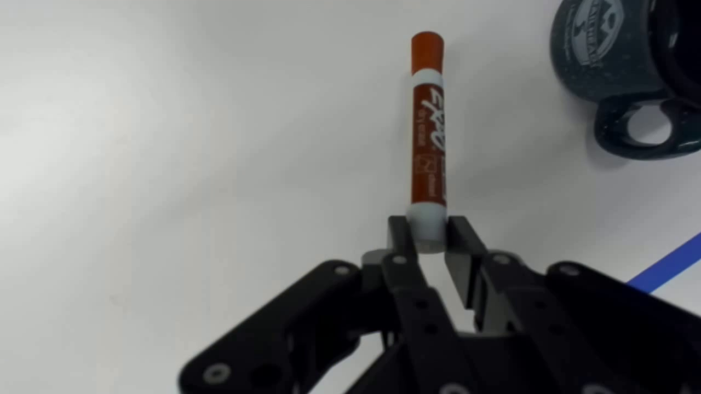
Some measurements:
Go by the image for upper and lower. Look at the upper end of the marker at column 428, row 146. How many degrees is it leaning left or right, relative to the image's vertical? 0 degrees
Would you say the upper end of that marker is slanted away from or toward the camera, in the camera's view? away
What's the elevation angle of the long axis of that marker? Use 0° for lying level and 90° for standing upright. 34 degrees
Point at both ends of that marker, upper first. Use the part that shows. column 427, row 31 and column 428, row 253
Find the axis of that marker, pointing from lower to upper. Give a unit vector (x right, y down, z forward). x=0.06, y=-0.93, z=0.37
